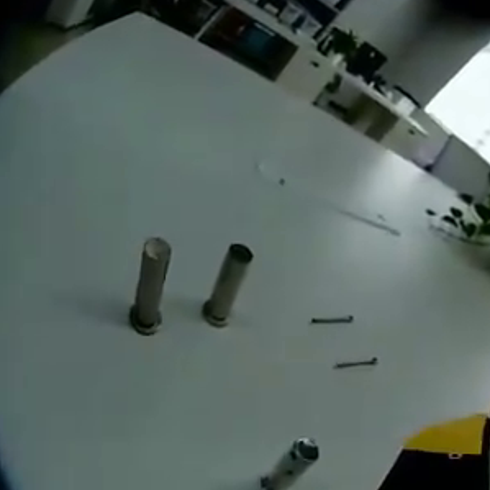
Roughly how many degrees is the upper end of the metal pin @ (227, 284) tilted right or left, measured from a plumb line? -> 1° right.
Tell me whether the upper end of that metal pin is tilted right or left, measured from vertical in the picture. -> Right.
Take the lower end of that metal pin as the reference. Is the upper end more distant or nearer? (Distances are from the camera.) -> Nearer.
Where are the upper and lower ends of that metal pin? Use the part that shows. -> (244, 245) and (211, 325)
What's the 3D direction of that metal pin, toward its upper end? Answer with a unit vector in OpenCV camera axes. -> [0.39, -0.74, -0.54]
